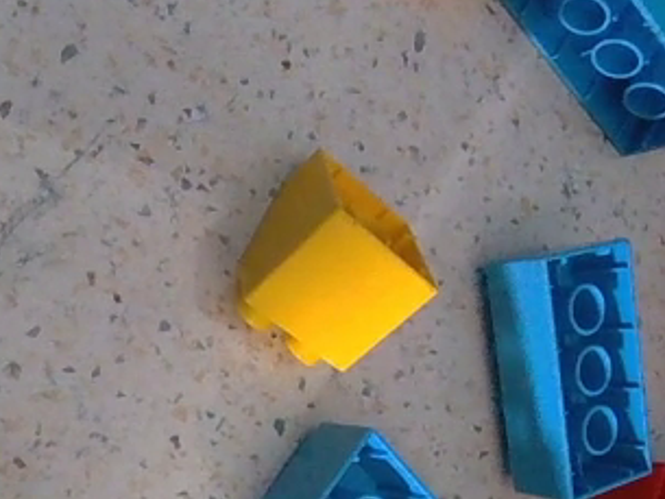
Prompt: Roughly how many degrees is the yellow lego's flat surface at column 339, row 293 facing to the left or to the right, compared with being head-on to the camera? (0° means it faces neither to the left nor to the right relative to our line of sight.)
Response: right by 8°

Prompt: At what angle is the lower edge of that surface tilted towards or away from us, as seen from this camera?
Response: away by 31°

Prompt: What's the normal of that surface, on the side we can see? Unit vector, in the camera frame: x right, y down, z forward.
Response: [0.12, 0.47, -0.88]

